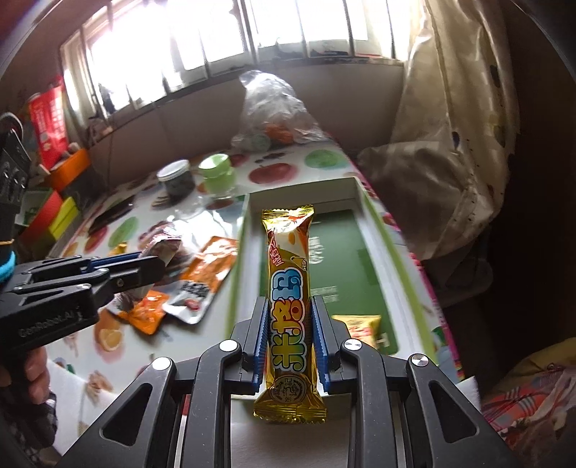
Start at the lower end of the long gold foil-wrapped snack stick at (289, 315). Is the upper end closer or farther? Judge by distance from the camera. farther
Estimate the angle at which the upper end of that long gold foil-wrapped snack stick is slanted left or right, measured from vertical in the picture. left by 2°
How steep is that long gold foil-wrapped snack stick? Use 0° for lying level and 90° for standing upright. 15°
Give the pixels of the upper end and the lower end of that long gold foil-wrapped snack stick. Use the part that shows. (285, 206) and (293, 423)
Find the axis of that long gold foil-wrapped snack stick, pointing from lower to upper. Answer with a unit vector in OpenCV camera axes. [-0.03, -0.84, 0.55]
